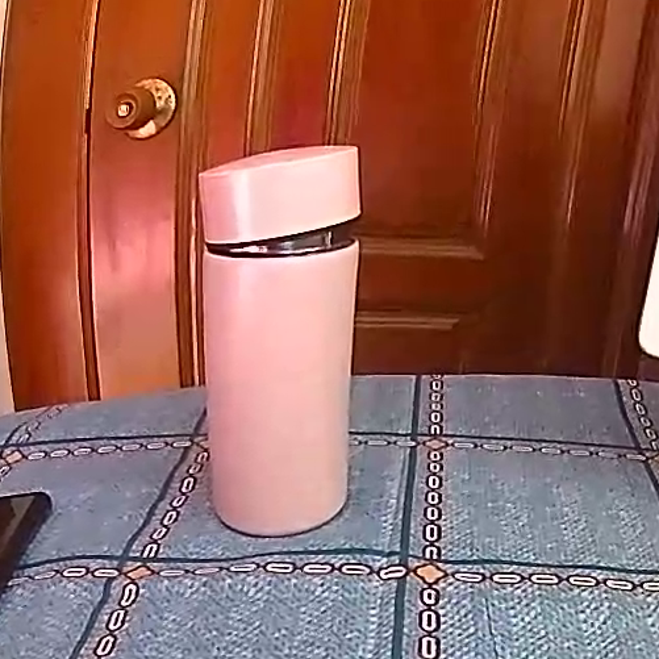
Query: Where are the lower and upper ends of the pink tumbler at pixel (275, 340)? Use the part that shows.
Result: (285, 534) and (279, 148)
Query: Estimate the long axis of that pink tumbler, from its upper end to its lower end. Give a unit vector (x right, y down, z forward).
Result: x=0.02, y=0.95, z=0.30
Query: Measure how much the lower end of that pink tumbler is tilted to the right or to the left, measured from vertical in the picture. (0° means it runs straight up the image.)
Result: To the right by 1 degree.
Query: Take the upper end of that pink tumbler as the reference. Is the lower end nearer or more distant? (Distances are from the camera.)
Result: More distant.
